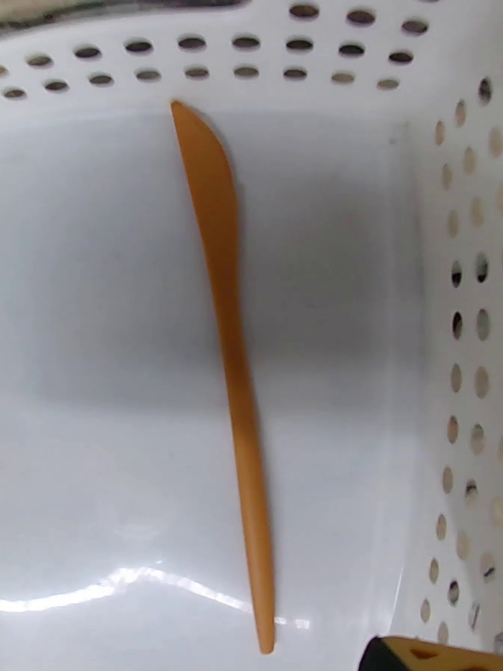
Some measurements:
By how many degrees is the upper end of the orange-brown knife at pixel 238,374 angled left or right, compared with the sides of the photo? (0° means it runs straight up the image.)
left by 7 degrees

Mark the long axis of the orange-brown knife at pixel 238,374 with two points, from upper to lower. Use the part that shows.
194,98 and 266,653

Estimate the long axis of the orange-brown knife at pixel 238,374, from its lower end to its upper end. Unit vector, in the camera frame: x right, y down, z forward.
[-0.13, -0.99, 0.01]

